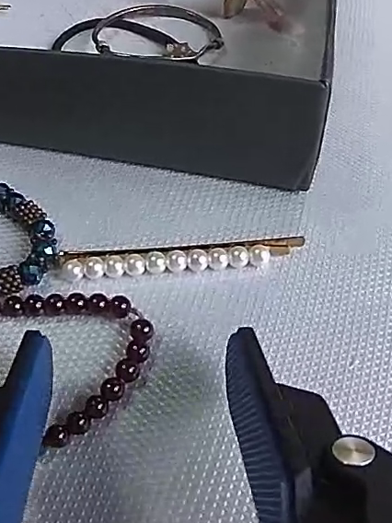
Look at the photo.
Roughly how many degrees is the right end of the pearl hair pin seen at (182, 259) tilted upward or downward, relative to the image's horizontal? up by 5°
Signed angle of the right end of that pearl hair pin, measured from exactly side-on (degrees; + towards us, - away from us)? -3
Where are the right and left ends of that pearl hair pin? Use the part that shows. (305, 248) and (59, 268)
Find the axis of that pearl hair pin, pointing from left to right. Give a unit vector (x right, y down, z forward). x=0.99, y=-0.08, z=0.08
